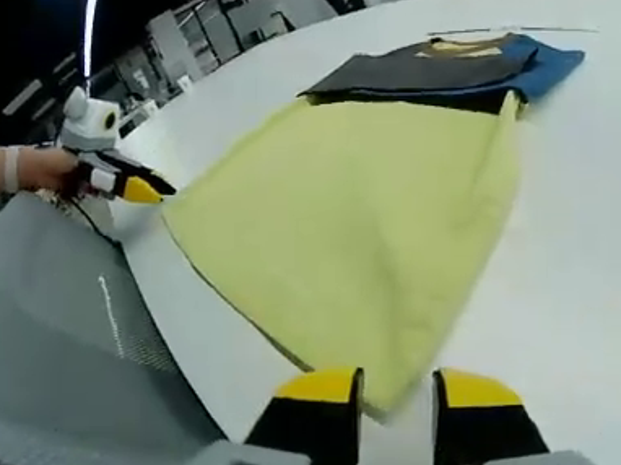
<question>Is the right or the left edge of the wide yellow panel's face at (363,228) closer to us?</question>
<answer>The right edge</answer>
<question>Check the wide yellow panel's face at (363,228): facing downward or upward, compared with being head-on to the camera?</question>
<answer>Upward</answer>
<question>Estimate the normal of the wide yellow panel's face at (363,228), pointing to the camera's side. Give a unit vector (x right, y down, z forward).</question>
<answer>(-0.45, -0.68, -0.57)</answer>
